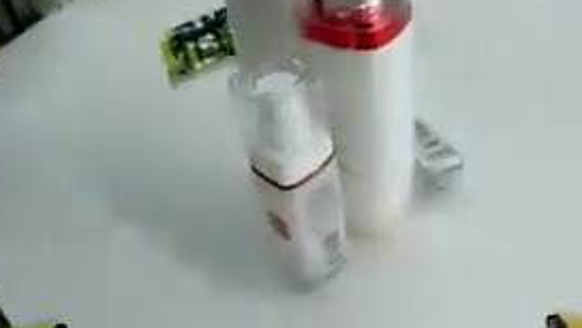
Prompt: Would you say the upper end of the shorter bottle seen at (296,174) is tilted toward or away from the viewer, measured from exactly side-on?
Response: Toward

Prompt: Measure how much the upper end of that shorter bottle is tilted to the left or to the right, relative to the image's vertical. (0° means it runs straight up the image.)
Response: Left by 13 deg

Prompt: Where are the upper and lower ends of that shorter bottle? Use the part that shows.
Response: (272,64) and (321,284)

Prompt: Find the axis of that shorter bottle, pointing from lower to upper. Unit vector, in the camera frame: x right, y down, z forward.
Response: x=-0.17, y=-0.76, z=-0.63

